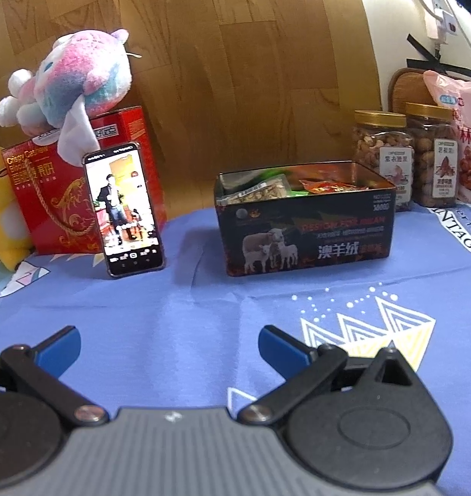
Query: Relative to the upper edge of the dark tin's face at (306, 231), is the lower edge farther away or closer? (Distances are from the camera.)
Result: farther away
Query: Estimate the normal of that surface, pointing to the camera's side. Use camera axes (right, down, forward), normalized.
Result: x=0.04, y=0.49, z=-0.87
